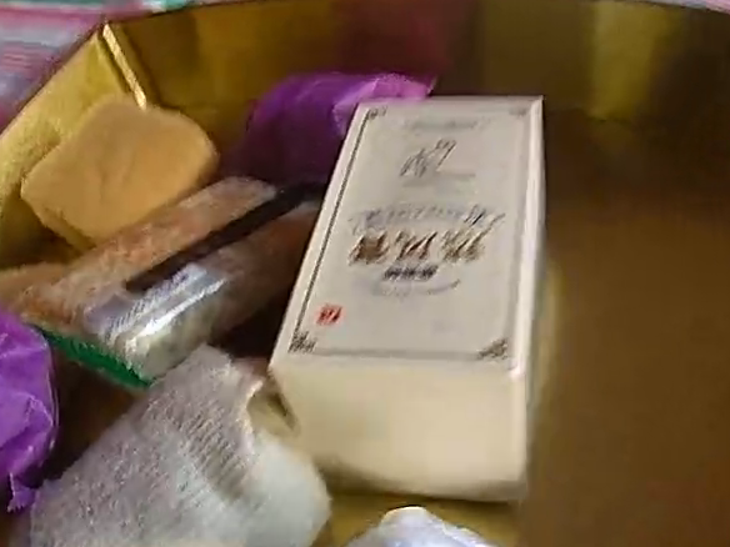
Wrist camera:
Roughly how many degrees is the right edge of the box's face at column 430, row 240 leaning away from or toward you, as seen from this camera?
11 deg toward
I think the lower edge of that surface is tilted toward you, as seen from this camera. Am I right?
Yes
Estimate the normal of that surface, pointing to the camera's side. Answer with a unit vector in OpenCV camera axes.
(-0.20, -0.69, -0.70)
